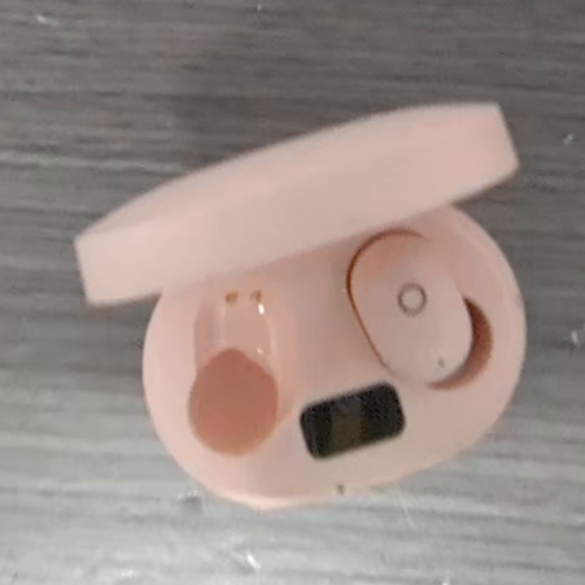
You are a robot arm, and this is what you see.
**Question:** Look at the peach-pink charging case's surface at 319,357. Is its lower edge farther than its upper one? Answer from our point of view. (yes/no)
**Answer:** Yes.

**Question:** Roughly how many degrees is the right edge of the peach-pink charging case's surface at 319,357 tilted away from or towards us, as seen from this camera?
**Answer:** 2° towards us.

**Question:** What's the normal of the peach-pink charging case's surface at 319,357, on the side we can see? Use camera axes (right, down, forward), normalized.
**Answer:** (-0.06, 0.24, -0.97)

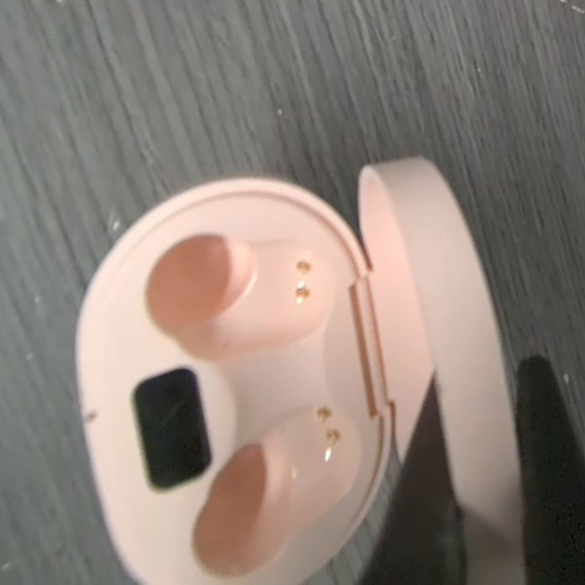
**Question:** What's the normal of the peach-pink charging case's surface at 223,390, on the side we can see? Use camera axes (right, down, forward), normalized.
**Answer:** (0.18, 0.24, -0.95)

